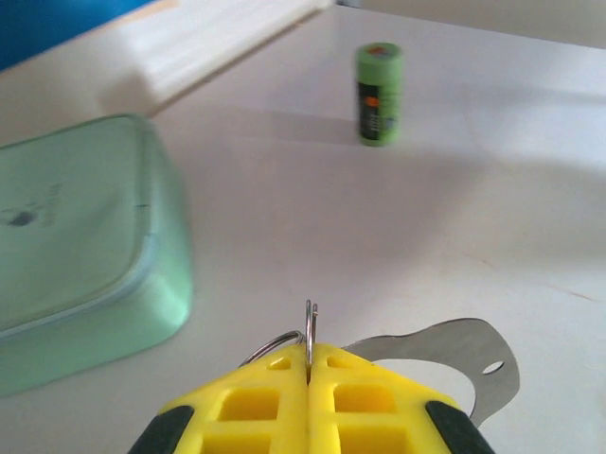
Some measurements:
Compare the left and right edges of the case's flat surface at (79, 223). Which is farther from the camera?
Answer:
The left edge
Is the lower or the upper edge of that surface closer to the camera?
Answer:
The lower edge
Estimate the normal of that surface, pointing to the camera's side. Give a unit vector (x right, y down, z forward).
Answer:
x=-0.13, y=-0.64, z=-0.76
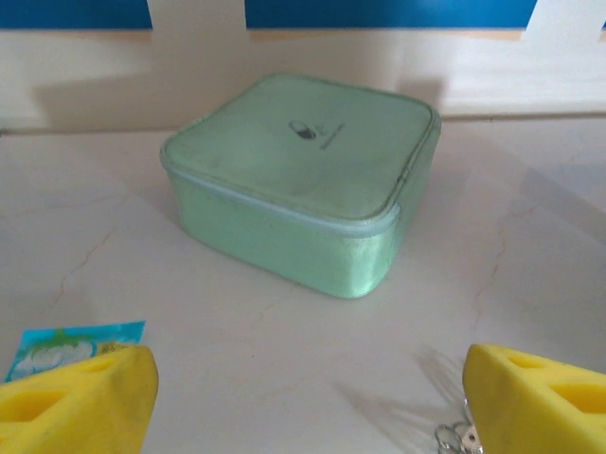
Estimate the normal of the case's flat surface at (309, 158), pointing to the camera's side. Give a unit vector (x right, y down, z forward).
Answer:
x=0.04, y=-0.73, z=-0.68
